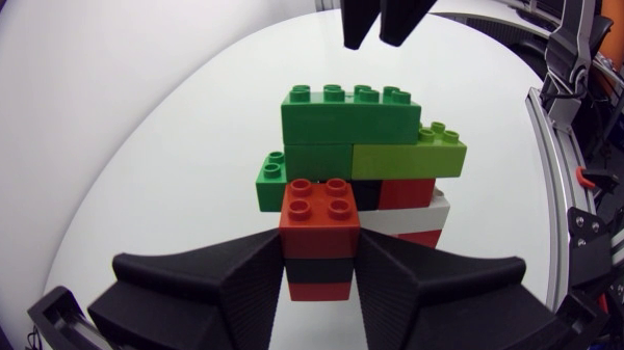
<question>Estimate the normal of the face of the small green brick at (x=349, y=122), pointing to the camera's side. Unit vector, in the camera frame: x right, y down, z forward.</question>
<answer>x=-0.01, y=0.45, z=-0.89</answer>
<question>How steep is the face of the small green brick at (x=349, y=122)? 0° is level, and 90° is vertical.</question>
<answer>64°</answer>
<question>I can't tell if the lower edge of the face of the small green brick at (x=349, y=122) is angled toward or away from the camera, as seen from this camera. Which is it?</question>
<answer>away</answer>
